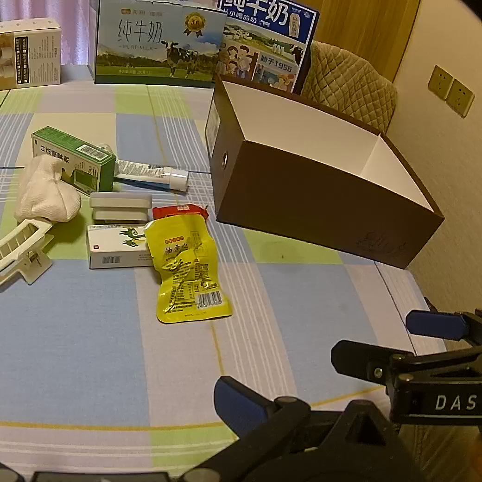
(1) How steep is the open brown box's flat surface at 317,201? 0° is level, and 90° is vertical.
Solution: 90°
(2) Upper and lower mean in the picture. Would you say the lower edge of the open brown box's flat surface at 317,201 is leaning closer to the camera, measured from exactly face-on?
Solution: no
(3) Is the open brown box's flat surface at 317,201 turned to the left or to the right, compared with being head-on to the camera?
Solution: to the right
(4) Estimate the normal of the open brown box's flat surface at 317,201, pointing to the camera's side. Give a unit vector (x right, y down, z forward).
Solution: [0.09, 0.71, -0.70]
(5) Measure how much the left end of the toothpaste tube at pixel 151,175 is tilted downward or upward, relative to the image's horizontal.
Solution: 10° upward
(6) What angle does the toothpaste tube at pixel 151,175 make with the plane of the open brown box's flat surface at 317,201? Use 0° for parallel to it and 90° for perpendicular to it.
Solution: 14°
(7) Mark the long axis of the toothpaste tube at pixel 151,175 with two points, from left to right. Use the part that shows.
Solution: 114,170 and 188,182
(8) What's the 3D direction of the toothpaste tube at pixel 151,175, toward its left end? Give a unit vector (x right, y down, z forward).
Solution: [-0.97, -0.24, -0.02]
